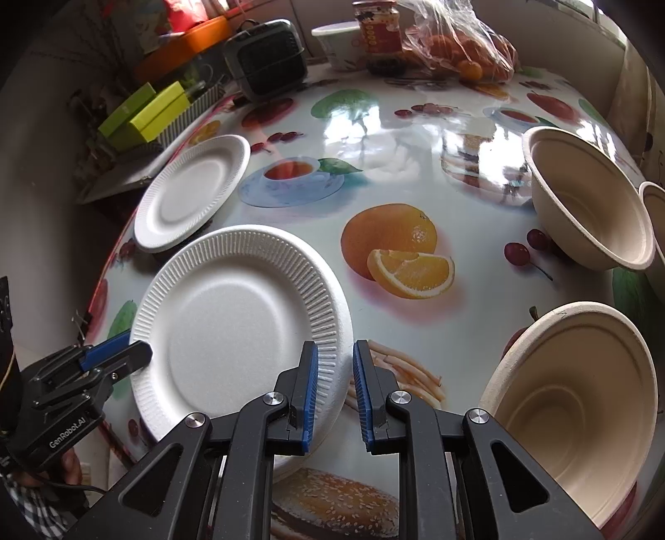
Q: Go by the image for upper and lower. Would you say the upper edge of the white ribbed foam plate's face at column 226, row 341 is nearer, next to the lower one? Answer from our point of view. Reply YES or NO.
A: NO
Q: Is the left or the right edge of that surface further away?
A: The left edge.
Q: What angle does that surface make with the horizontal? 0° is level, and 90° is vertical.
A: 4°.
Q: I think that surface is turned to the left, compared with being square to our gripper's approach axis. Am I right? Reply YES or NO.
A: YES
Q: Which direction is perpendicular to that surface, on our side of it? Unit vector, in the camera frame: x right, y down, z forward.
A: (-0.22, -0.40, -0.89)
